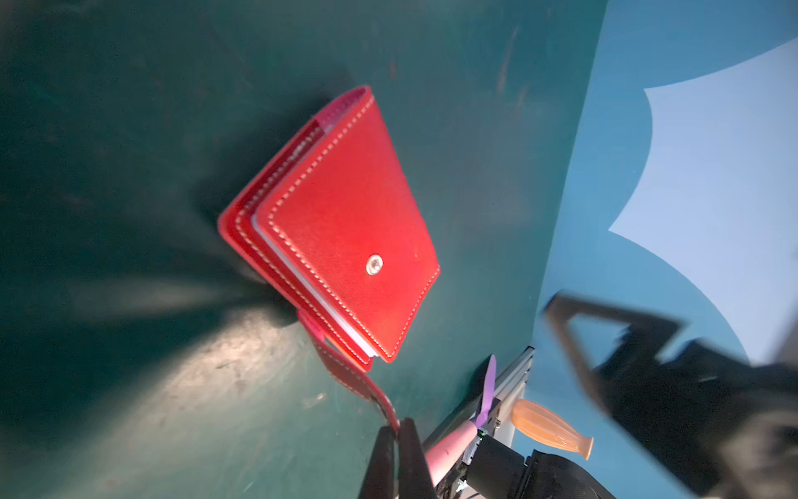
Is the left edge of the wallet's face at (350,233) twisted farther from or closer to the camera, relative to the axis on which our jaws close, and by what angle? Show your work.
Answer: Normal (right, down, forward): [0.75, 0.14, -0.64]
Line between the fingertips: [1.00, 0.00, 0.01]
Result: 48 deg closer to the camera
